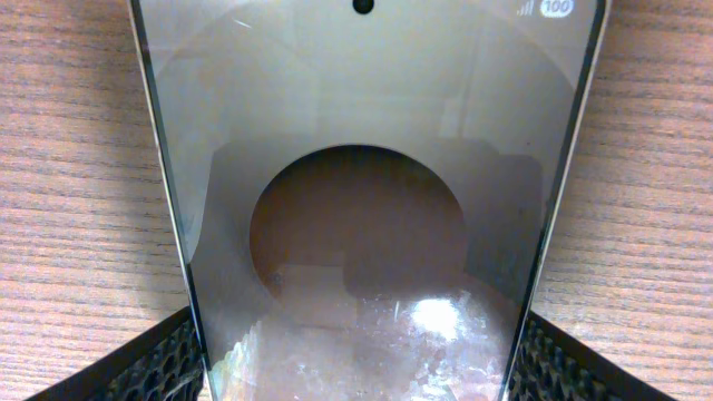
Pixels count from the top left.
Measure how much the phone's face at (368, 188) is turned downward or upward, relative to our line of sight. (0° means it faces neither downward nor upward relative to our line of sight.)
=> down by 21 degrees
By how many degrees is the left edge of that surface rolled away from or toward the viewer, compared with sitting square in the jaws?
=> 0 degrees
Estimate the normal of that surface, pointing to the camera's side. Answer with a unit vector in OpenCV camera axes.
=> x=-0.01, y=0.39, z=-0.92
